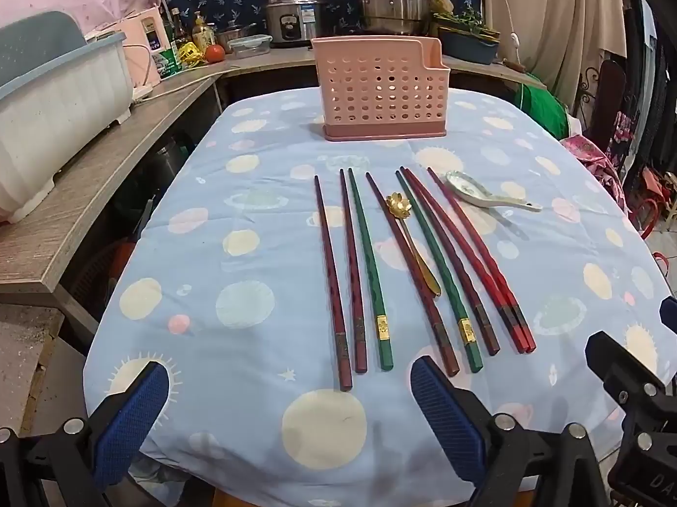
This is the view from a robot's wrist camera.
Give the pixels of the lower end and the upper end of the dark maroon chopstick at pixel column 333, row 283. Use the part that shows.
column 346, row 391 and column 315, row 175
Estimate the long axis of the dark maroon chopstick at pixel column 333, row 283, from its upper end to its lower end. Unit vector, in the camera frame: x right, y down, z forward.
[0.13, 0.72, -0.69]
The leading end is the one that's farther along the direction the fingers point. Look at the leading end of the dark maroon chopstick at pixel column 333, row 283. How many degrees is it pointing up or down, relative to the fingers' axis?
Up by 34 degrees
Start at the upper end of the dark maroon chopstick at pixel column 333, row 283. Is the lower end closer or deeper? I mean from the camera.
Closer
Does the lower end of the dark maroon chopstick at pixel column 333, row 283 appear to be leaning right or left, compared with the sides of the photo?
Right
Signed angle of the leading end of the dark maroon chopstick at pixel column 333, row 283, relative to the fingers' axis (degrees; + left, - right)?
1
